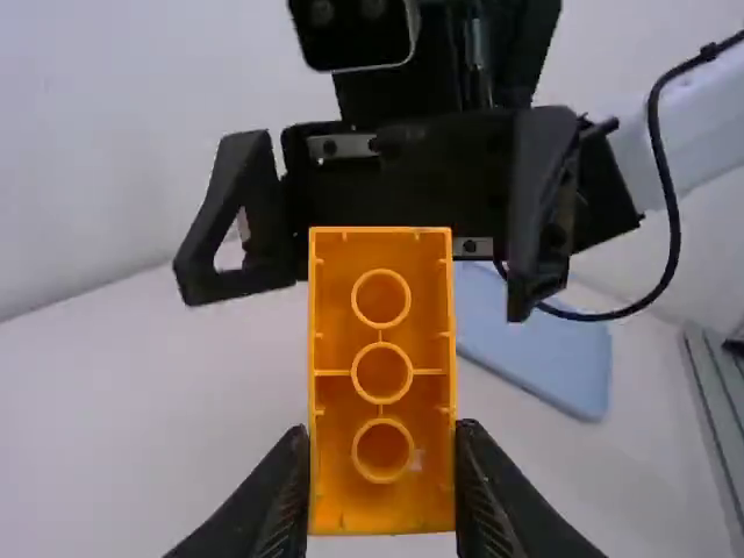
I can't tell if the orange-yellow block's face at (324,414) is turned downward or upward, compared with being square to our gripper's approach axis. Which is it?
Upward.
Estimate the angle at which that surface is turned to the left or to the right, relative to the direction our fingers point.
0°.
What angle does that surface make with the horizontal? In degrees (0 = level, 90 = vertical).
52°.
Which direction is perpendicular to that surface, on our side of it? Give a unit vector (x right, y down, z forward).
x=-0.02, y=-0.18, z=-0.98
